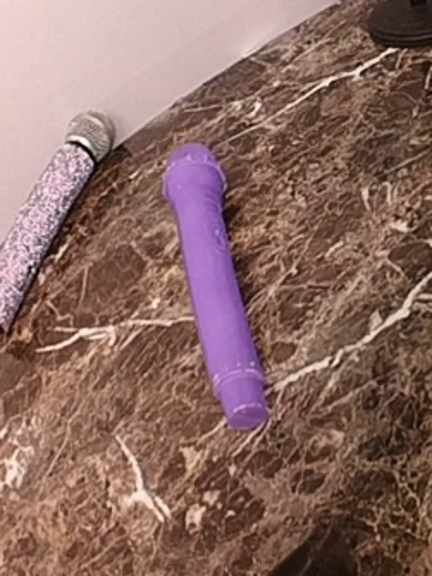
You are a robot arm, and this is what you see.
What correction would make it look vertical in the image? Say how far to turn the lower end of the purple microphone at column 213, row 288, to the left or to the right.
Turn it left by 12°.
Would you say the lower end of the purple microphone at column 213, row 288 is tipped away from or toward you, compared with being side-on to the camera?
Toward.
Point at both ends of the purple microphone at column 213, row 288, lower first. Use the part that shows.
column 250, row 430 and column 189, row 144
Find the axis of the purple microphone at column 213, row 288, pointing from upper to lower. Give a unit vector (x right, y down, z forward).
x=0.16, y=0.74, z=-0.65
